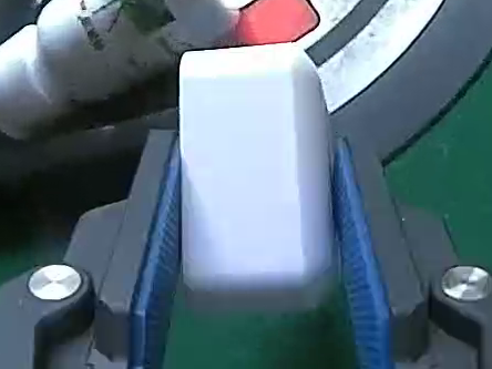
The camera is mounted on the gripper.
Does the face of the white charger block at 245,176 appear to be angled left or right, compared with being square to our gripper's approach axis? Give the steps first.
Normal (right, down, forward): (-0.13, -0.14, -0.98)
Fingers: (0.02, -0.54, 0.84)
Result: Left.
